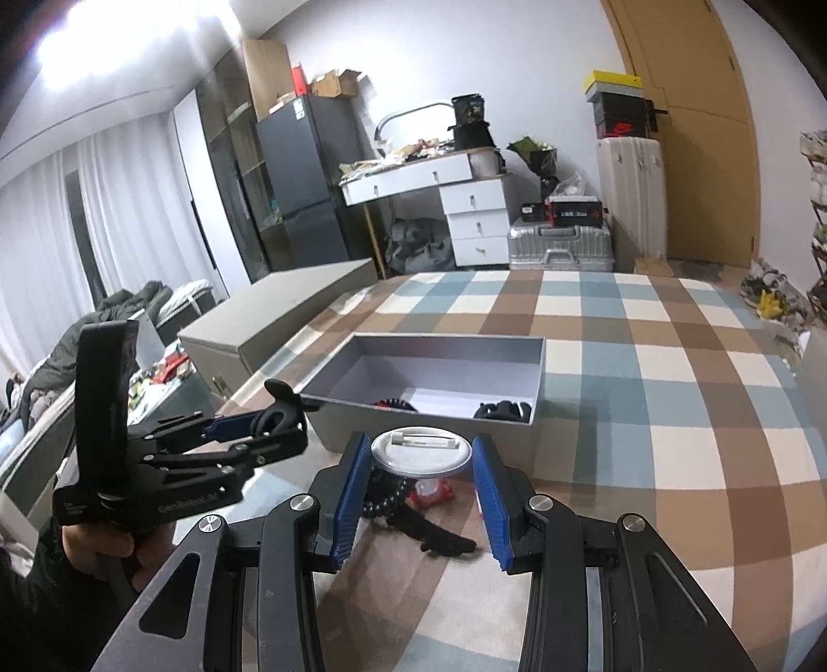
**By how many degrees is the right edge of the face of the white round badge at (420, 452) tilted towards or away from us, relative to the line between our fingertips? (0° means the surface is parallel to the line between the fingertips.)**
0 deg.

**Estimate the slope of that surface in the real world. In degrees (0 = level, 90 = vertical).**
12 deg.

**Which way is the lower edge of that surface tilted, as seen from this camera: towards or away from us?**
Towards.

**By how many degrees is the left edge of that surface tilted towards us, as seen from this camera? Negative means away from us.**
0

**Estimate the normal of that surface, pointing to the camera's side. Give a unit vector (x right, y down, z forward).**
(-0.01, -0.90, -0.43)

